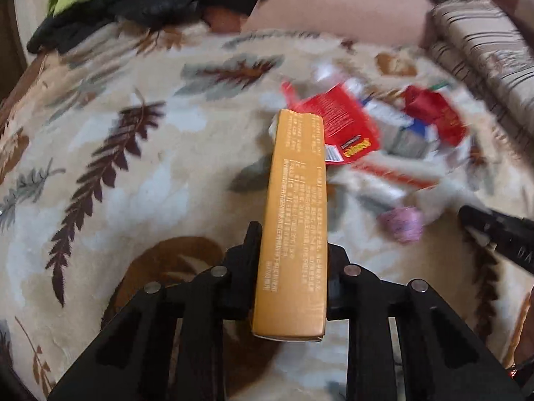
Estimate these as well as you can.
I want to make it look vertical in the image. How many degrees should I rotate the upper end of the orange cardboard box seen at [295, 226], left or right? turn it left by 3 degrees
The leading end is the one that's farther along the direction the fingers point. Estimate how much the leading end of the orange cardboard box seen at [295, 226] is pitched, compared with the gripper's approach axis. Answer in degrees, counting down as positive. -40
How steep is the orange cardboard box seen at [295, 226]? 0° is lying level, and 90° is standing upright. 4 degrees
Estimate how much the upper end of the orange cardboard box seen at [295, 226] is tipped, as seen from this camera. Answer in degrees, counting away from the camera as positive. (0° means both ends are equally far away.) 27
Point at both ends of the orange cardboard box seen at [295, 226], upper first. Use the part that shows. [299, 110] and [288, 341]
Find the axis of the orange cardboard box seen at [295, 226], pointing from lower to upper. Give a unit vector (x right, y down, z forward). (0.10, -0.89, 0.44)
